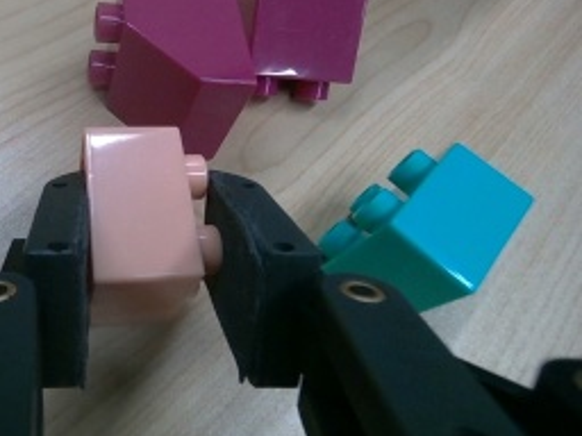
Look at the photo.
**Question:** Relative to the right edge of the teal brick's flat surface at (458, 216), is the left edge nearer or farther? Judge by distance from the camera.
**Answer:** nearer

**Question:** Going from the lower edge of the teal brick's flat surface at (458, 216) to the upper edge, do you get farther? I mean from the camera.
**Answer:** yes

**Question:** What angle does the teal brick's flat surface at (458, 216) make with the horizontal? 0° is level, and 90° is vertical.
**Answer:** 1°

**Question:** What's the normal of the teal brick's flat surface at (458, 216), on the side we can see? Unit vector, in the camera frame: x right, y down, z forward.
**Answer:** [0.42, -0.42, -0.80]

